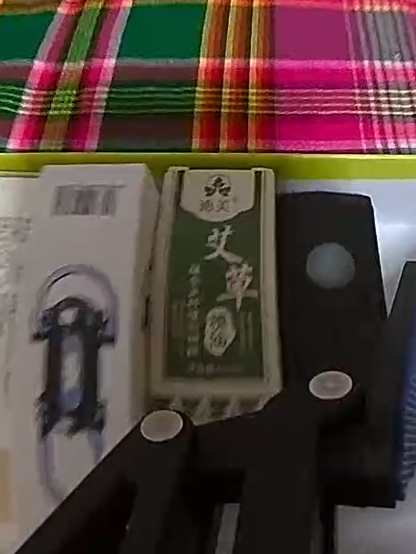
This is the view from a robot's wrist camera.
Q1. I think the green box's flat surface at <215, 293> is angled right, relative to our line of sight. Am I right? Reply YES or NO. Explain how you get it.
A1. Normal (right, down, forward): x=-0.15, y=-0.42, z=-0.90
Result: NO

